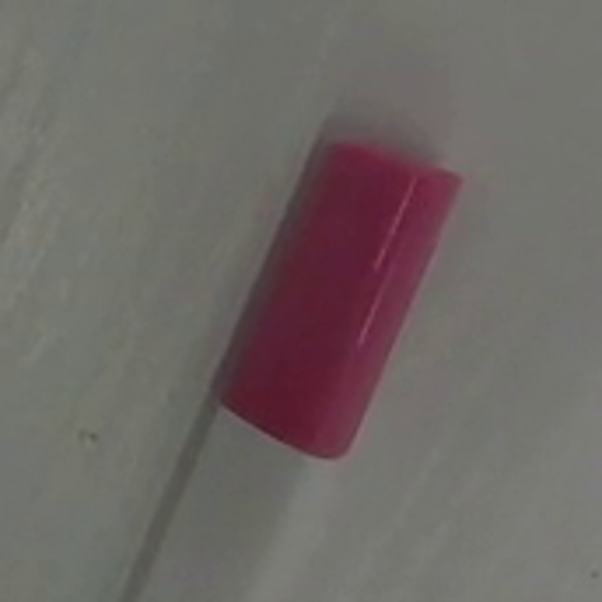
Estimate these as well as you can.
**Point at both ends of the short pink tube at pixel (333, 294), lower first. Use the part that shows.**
(270, 437) and (398, 147)

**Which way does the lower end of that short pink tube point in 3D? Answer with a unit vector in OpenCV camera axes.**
(-0.38, 0.92, 0.06)

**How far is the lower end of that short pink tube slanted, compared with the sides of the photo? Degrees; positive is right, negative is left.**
-24

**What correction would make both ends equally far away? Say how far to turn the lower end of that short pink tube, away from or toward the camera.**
Turn it 3° toward the camera.

